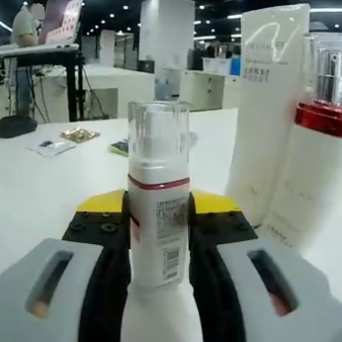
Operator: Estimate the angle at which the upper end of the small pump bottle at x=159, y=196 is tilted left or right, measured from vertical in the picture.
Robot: Left by 1 degree
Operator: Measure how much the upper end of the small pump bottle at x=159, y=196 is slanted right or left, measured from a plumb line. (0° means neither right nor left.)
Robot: Left by 4 degrees
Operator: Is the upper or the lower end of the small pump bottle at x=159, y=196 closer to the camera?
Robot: Upper
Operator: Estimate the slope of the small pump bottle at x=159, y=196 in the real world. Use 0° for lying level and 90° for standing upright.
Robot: 79 degrees
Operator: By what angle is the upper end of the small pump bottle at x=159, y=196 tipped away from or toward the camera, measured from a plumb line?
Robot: Away by 11 degrees
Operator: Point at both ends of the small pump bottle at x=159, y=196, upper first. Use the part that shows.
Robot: x=158, y=101 and x=160, y=289
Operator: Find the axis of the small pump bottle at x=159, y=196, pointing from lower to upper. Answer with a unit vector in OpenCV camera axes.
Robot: x=0.00, y=-0.94, z=-0.34
